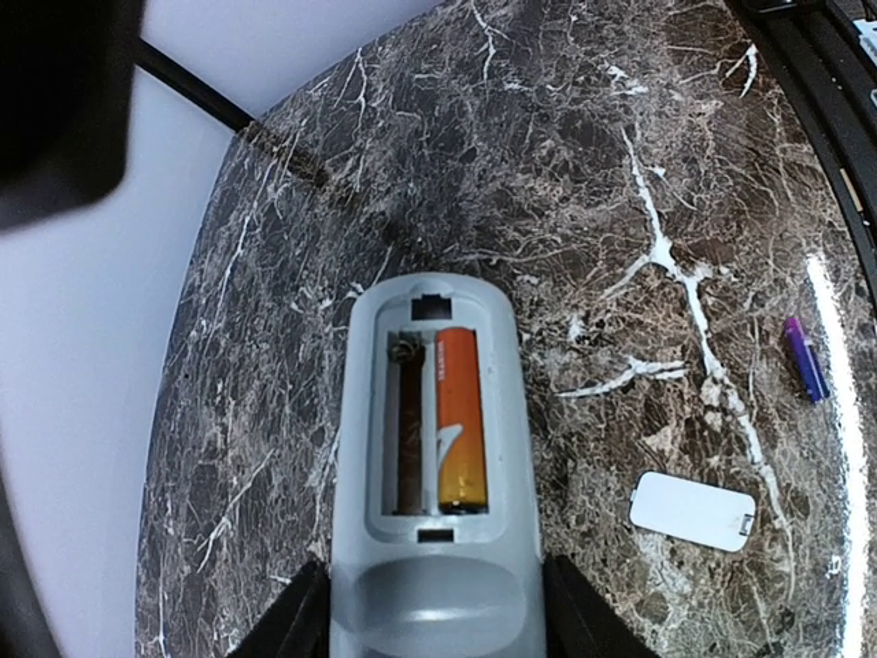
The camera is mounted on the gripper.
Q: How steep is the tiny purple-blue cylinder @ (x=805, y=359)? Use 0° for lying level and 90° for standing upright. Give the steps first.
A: Ends: upper (x=788, y=319); lower (x=820, y=400)
Axis, lower to upper (right, down, forward): (-0.16, -0.88, 0.44)
Up: (-0.55, -0.33, -0.77)
Result: 2 degrees.
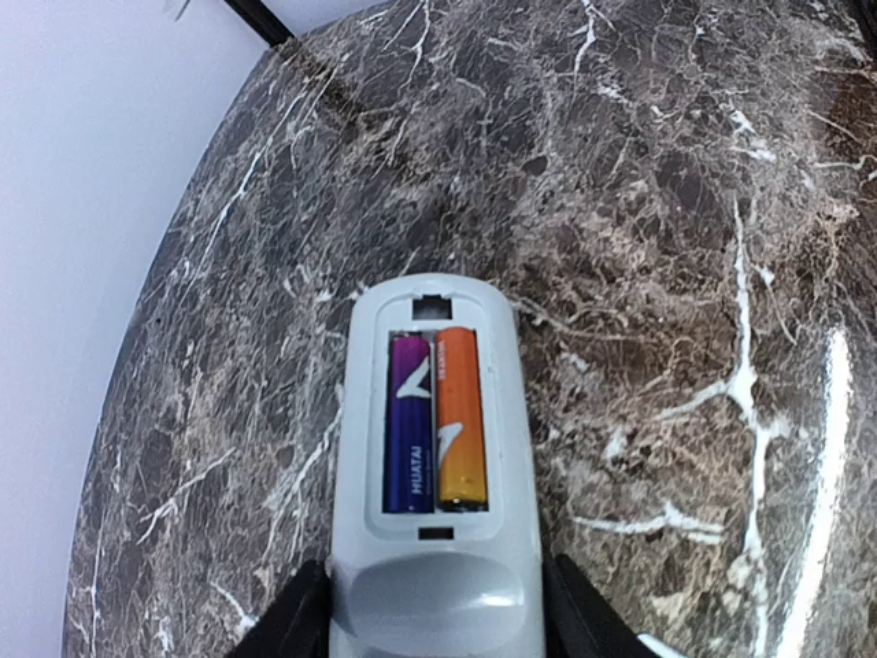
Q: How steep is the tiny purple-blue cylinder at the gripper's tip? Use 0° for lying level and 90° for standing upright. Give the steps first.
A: Ends: upper (x=412, y=336); lower (x=406, y=512)
Axis, lower to upper (right, down, forward): (0.00, -0.81, 0.58)
Up: (-0.45, -0.34, -0.82)
Result: 12 degrees.
